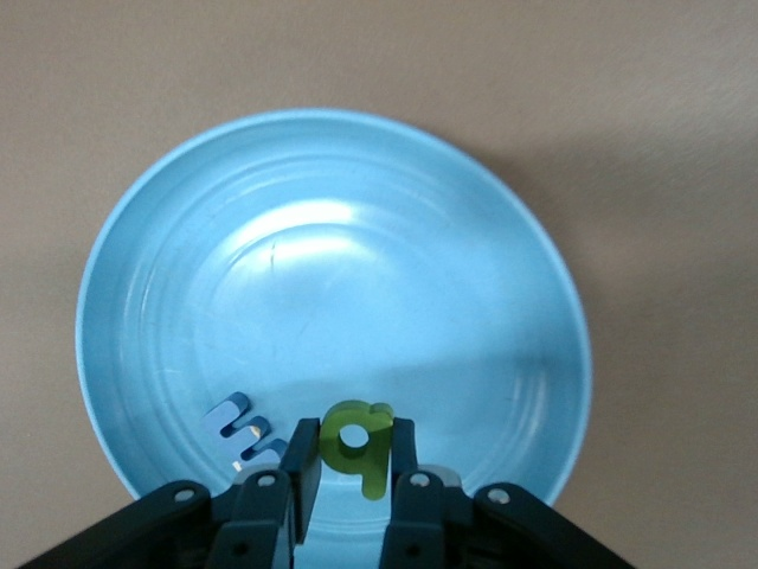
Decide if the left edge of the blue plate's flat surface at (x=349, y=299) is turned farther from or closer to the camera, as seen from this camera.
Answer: Farther
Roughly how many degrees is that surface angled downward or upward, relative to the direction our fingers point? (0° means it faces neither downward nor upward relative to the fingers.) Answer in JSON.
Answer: {"direction": "down", "degrees": 8}
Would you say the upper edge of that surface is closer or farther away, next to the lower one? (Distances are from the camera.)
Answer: Closer
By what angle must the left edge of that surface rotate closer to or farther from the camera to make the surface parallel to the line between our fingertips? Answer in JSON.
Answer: {"turn": "closer", "degrees": 8}
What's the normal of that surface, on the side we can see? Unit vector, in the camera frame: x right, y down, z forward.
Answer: (-0.15, 0.22, -0.96)
